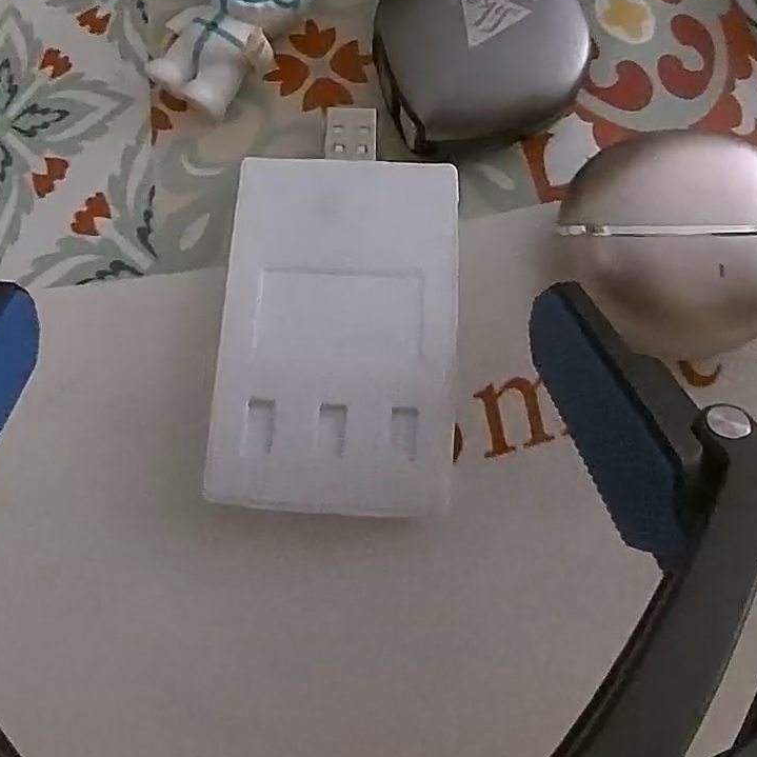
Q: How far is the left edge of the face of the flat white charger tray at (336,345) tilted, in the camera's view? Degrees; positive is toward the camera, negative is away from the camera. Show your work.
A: Normal (right, down, forward): [0.07, -0.08, -0.99]
Result: 1
